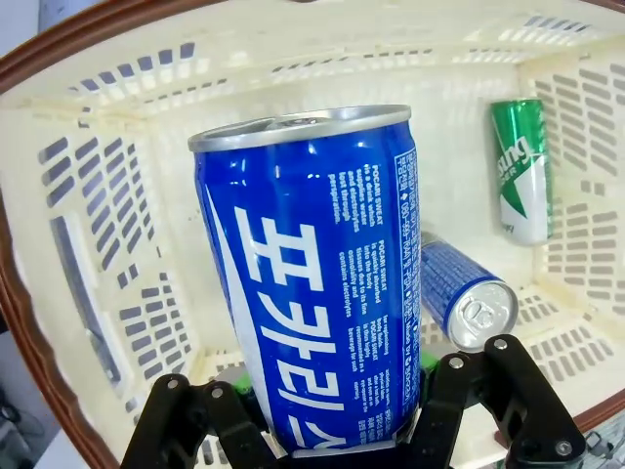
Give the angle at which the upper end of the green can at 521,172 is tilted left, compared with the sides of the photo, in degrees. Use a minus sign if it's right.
5
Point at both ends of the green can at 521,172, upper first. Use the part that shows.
512,99 and 524,244
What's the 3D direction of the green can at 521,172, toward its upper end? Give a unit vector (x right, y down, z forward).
(-0.16, -0.97, -0.20)
